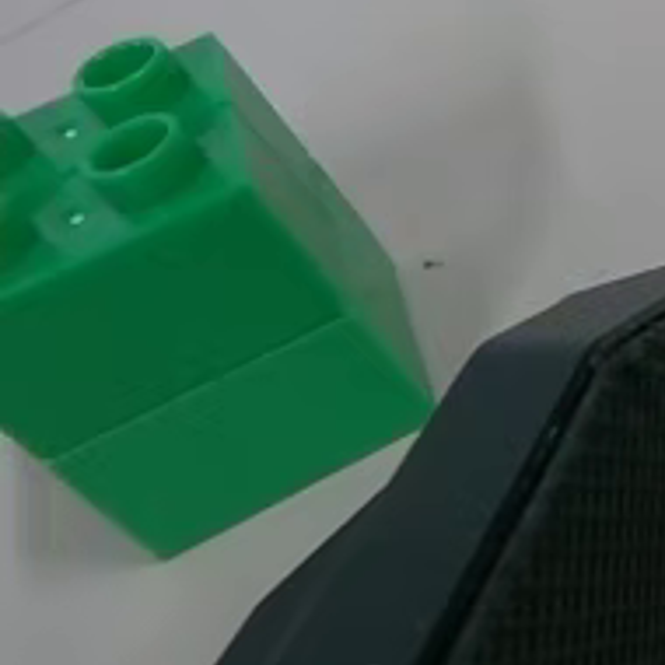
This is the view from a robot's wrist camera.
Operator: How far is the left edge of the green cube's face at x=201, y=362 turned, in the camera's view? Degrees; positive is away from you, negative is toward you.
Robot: -4
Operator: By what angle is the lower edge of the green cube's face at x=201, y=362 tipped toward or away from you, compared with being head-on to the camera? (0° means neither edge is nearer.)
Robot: 41° away.
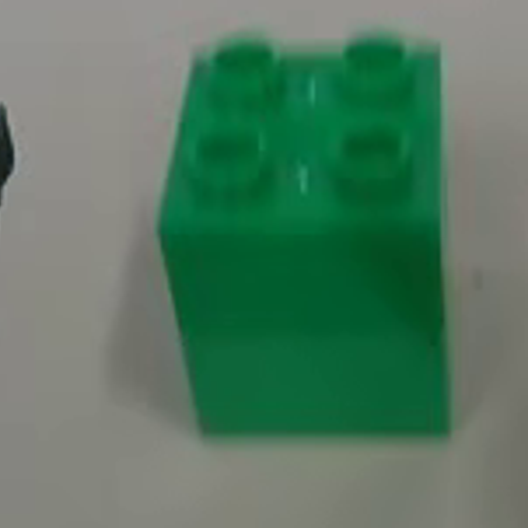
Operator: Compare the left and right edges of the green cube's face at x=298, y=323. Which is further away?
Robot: Left.
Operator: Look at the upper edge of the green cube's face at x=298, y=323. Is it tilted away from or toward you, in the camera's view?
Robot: Toward.
